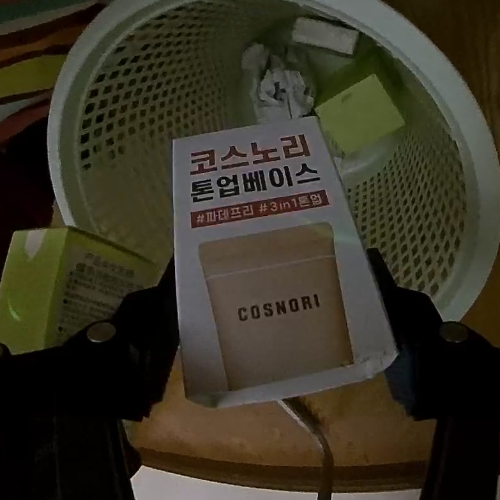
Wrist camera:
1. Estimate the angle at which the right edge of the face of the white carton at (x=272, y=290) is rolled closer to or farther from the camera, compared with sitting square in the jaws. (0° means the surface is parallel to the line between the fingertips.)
closer by 3°
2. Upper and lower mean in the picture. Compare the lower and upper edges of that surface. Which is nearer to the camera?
lower
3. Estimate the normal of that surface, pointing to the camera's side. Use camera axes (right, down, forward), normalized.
(-0.11, -0.42, -0.90)
